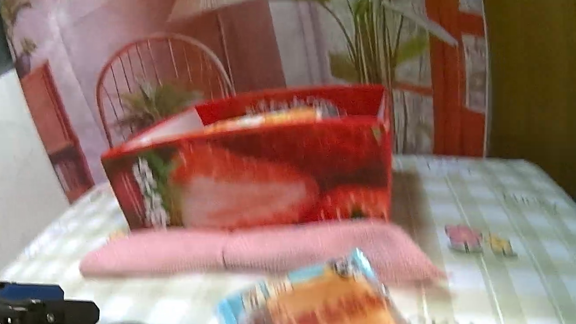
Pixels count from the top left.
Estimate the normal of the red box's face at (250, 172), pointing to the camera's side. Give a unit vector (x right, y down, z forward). (-0.29, 0.36, -0.89)
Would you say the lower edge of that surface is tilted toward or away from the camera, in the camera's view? away from the camera
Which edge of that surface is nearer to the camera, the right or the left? the right edge
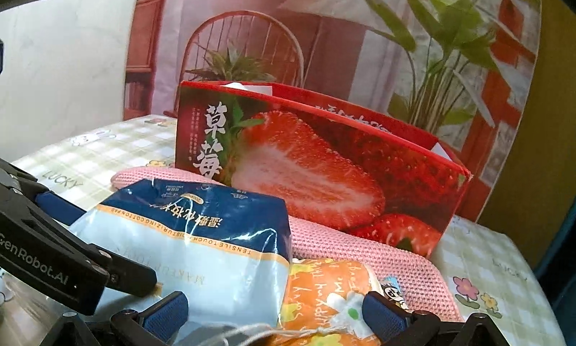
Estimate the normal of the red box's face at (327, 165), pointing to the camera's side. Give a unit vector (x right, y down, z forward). (-0.42, 0.26, -0.87)
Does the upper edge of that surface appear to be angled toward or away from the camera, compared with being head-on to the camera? toward the camera
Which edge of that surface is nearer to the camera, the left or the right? the right edge
